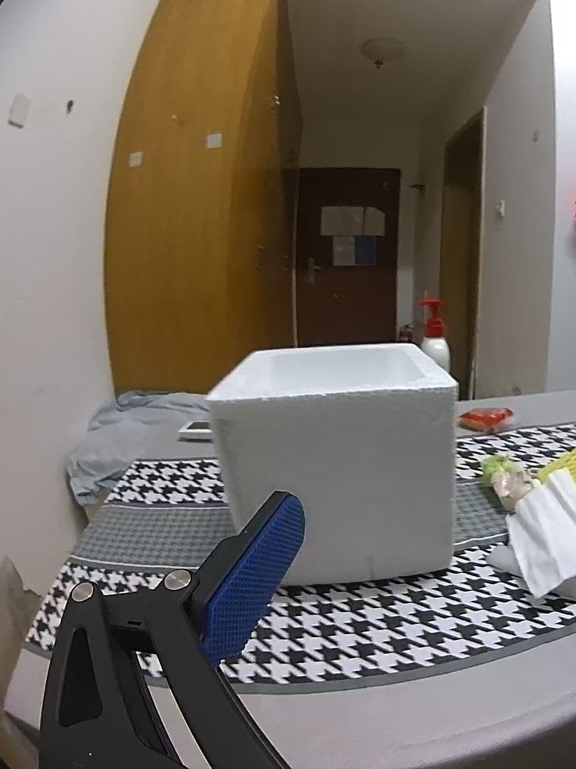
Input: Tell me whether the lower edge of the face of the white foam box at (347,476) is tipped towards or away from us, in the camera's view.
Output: away
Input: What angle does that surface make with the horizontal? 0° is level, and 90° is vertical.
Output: 89 deg
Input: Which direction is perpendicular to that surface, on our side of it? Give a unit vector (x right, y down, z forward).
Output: x=-0.12, y=0.25, z=-0.96
